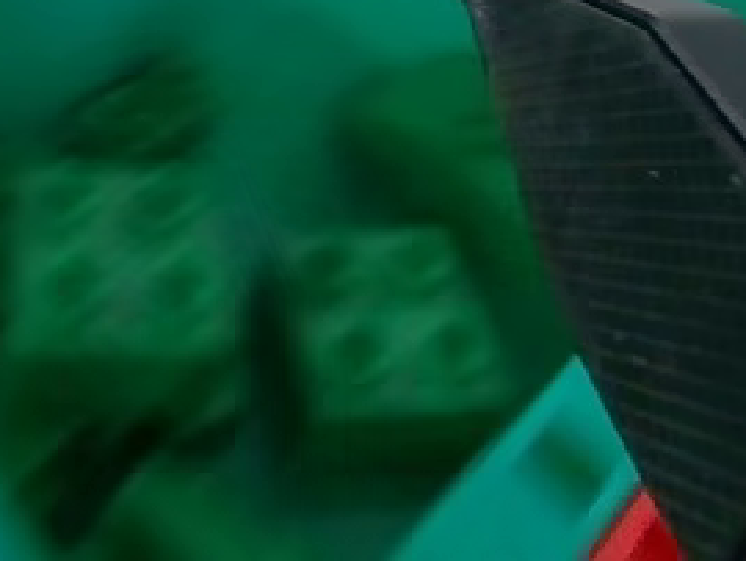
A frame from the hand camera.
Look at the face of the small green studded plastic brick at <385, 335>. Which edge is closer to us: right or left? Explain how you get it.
Normal (right, down, forward): (0.27, -0.55, -0.79)
Result: left
